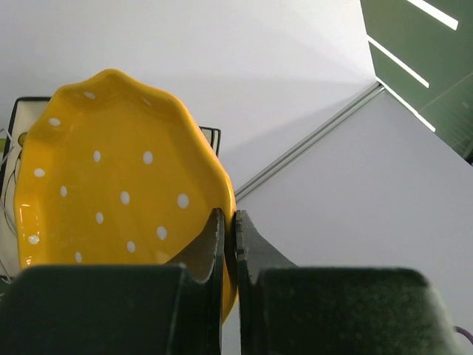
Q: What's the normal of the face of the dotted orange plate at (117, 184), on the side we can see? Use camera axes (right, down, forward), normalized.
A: (-0.40, -0.06, -0.91)
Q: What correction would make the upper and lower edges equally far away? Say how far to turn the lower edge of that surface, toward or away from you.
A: turn it away from me by 3°
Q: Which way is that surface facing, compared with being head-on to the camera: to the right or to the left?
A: to the left
